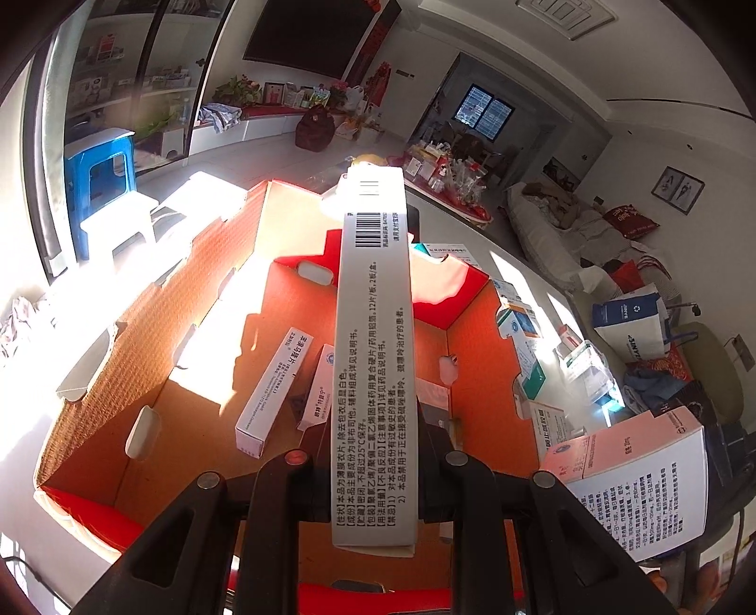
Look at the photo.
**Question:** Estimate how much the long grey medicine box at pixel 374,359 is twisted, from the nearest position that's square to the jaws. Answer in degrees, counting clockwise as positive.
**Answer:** 1

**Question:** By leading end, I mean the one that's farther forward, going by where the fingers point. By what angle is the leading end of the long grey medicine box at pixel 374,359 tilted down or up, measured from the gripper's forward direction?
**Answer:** up by 55°

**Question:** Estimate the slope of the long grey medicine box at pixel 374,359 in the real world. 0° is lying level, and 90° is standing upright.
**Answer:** 21°

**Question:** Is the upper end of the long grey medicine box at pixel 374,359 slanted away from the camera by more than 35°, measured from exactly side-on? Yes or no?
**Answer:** no

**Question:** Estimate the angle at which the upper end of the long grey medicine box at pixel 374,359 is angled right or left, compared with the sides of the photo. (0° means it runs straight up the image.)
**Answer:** right by 1°

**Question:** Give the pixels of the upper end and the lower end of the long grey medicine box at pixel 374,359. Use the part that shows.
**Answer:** 376,166 and 372,550

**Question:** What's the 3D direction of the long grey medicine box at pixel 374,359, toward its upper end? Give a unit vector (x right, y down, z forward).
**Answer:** (0.01, -0.92, 0.40)

